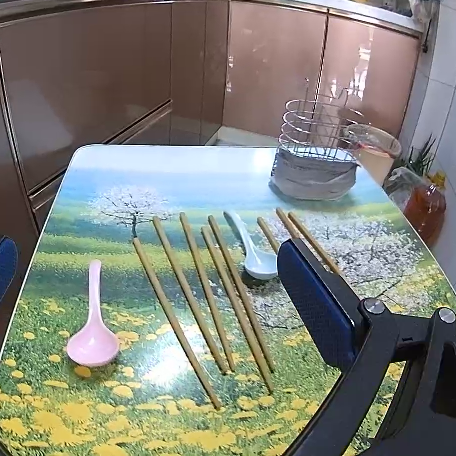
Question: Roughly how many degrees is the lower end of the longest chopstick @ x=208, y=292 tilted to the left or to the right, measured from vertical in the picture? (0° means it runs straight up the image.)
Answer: 18 deg to the right

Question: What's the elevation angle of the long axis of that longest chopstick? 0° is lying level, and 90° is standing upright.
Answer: 0 deg

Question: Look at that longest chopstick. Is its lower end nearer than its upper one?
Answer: yes

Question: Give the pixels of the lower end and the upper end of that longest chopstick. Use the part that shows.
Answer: x=233, y=370 and x=181, y=212

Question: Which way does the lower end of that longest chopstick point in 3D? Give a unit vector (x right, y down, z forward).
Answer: [0.34, 0.69, -0.64]

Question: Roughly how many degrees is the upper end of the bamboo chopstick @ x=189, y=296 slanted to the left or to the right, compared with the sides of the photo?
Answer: 25 deg to the left

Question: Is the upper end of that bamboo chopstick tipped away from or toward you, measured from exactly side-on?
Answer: away from me

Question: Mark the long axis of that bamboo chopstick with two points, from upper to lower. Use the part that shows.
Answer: x=153, y=216 and x=225, y=373

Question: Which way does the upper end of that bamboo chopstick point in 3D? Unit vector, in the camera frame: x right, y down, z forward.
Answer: [-0.46, -0.67, 0.59]

